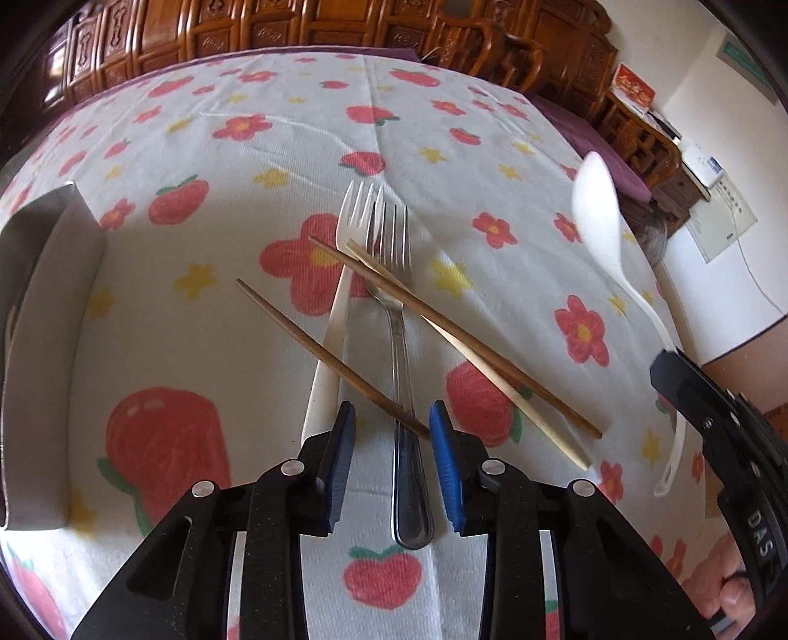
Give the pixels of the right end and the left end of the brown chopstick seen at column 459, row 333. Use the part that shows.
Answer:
column 601, row 437 and column 309, row 237
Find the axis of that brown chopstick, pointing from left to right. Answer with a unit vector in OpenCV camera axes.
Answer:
[0.83, 0.55, -0.04]
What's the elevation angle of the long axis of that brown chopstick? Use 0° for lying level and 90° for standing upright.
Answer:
2 deg
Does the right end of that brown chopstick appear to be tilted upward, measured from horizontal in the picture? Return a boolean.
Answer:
False
